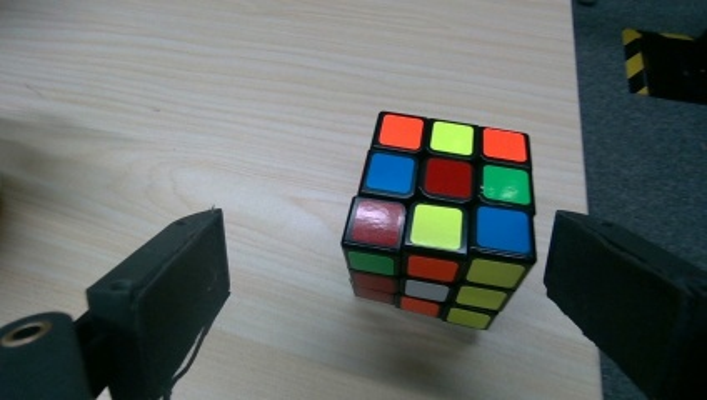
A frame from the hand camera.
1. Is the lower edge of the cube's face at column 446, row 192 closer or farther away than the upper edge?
closer
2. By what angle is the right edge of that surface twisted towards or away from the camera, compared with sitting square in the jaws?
towards the camera by 4 degrees
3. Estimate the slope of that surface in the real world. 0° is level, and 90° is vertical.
2 degrees
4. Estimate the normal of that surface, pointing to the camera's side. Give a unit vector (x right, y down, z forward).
[-0.06, -0.54, -0.84]
